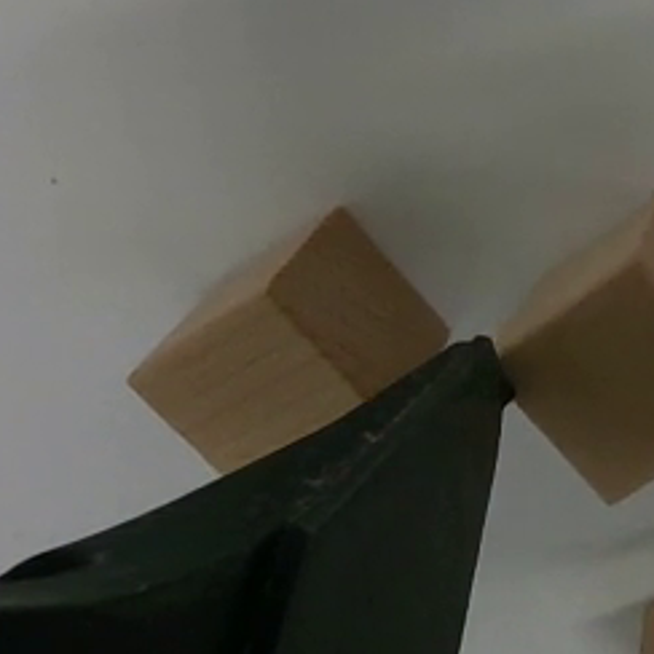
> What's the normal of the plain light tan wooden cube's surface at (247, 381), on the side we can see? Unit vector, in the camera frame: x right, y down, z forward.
[-0.38, 0.45, -0.81]
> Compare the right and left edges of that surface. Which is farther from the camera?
Left.
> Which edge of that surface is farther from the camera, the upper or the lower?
Lower.
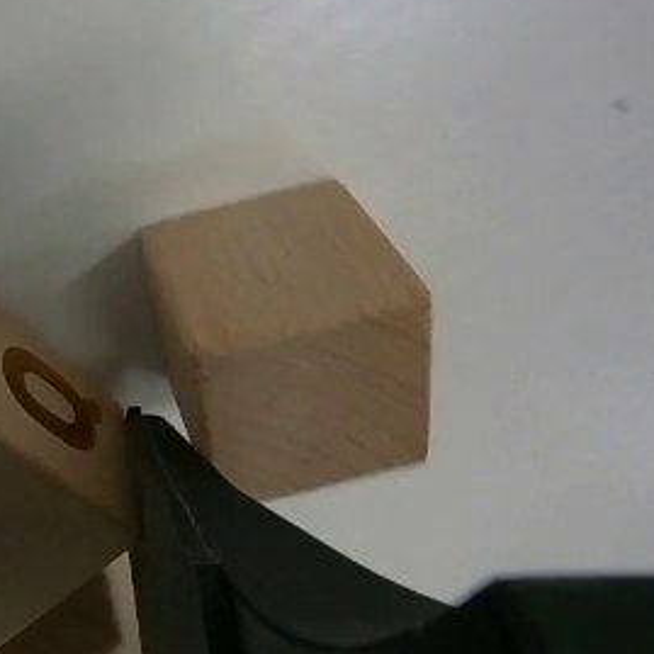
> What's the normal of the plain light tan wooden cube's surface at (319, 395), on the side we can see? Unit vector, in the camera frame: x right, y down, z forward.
[0.34, 0.59, -0.73]
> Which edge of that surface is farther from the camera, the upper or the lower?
Lower.
